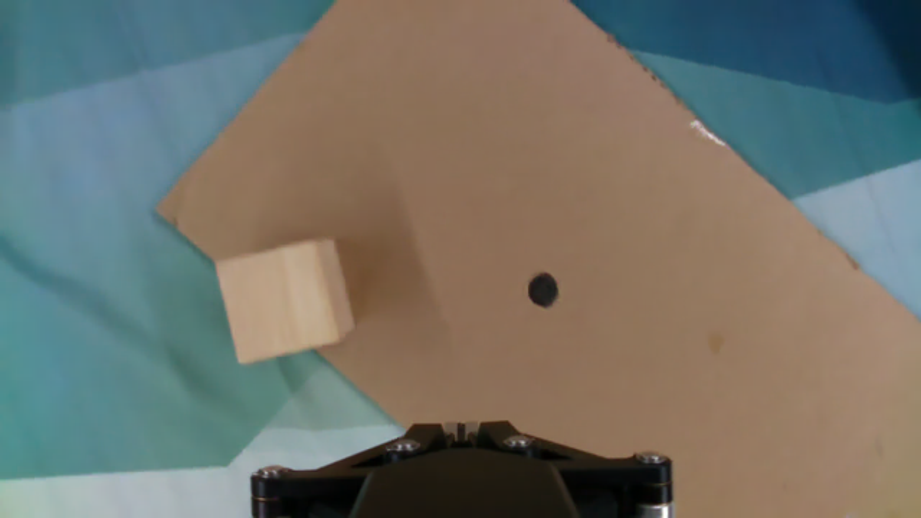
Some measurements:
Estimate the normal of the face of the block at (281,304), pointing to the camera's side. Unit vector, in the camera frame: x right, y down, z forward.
(0.02, 0.04, -1.00)
